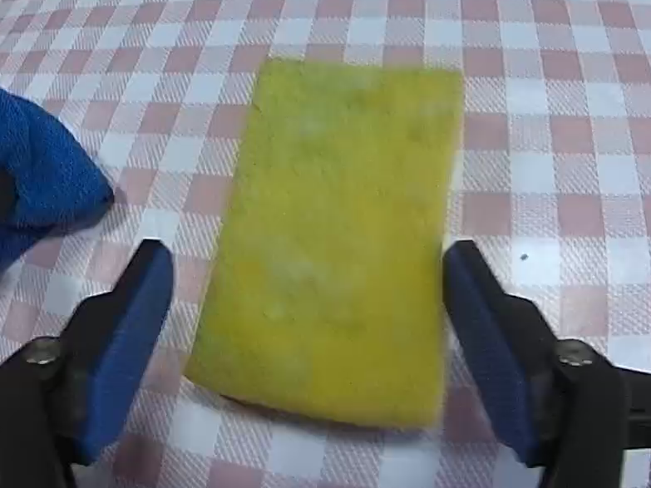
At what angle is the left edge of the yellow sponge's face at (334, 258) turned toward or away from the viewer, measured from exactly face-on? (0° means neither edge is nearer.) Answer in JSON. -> {"direction": "away", "degrees": 8}
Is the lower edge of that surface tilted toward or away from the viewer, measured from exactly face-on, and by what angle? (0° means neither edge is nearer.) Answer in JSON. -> {"direction": "toward", "degrees": 11}
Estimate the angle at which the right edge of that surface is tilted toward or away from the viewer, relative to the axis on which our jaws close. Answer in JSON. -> {"direction": "toward", "degrees": 11}
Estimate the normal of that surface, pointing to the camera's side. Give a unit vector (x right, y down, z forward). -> (-0.15, -0.22, -0.97)
